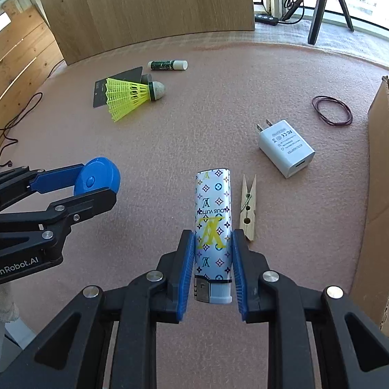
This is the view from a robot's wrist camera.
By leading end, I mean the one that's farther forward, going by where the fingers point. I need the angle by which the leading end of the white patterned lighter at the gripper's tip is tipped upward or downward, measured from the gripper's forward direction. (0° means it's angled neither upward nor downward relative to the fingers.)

Upward by 53 degrees

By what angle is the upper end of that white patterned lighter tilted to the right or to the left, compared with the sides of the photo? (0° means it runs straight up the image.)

0 degrees

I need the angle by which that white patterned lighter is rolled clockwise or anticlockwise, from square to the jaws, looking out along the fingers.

Anticlockwise by 1 degree

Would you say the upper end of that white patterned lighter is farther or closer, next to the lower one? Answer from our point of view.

Farther

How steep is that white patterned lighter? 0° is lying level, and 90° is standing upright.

4 degrees

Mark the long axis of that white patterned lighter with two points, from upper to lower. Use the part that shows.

(212,168) and (213,303)

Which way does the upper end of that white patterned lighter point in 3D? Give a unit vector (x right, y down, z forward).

(0.02, -0.94, 0.33)

